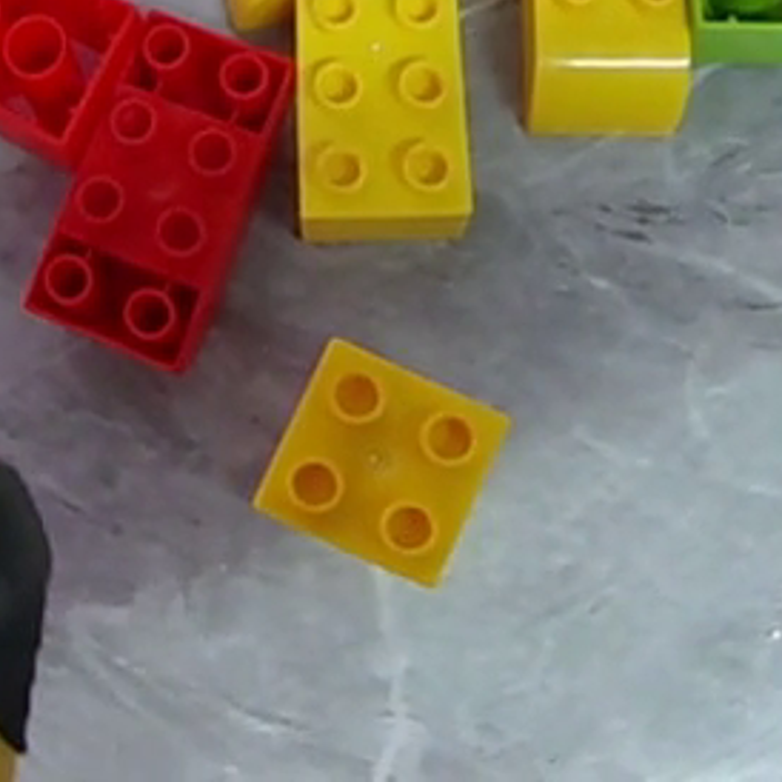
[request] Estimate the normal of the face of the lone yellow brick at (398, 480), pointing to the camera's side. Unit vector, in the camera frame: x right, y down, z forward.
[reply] x=0.08, y=-0.09, z=-0.99
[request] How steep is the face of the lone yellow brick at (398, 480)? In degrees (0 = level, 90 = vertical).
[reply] 2 deg.
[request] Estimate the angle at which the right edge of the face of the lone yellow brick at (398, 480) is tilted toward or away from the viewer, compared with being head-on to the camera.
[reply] Away from the viewer by 5 deg.
